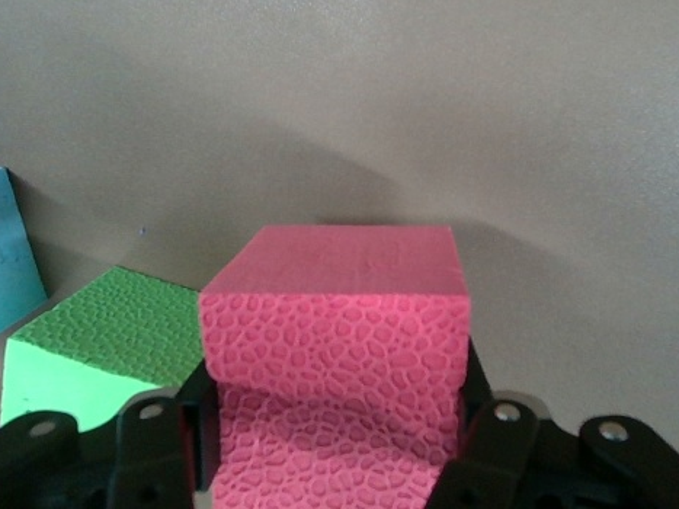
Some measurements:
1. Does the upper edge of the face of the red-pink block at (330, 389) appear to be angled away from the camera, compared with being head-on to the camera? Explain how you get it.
Normal (right, down, forward): (-0.09, 0.29, -0.95)
Result: no
